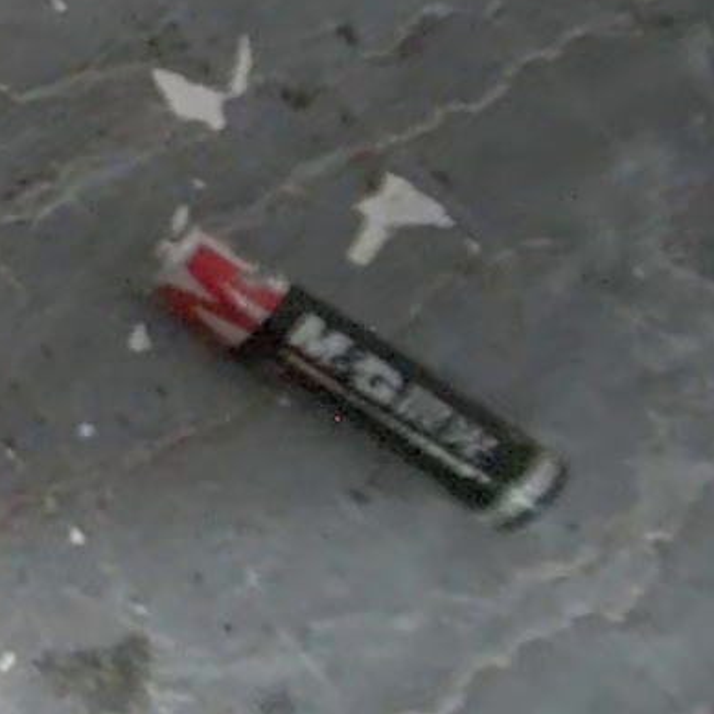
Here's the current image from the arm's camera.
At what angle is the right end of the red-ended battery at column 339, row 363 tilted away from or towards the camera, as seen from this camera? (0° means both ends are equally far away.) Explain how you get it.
Ends: right column 551, row 497; left column 160, row 250
Axis, left to right (right, down, forward): (0.78, 0.57, 0.25)
Result: Away by 14°
